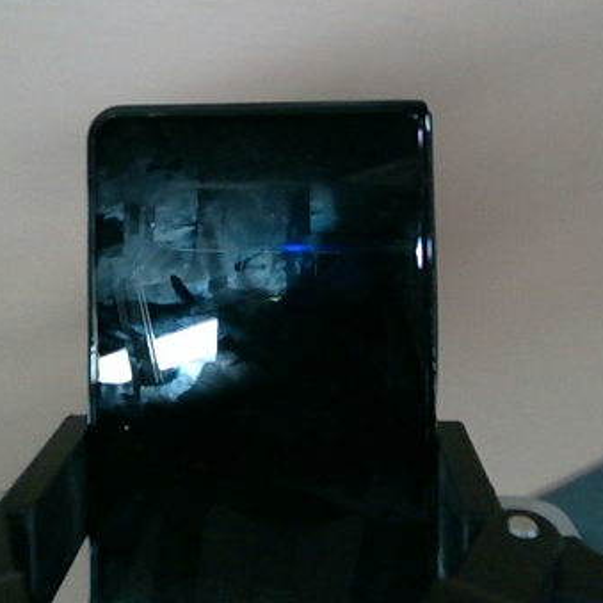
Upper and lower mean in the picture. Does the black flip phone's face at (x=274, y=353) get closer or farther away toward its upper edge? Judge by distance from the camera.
closer
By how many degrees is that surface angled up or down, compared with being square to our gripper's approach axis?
up by 7°
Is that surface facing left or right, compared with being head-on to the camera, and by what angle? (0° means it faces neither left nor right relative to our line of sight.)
left by 6°
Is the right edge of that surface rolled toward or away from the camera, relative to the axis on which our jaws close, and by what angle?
toward by 3°
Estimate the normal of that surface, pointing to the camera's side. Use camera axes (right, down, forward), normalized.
x=-0.07, y=0.14, z=-0.99
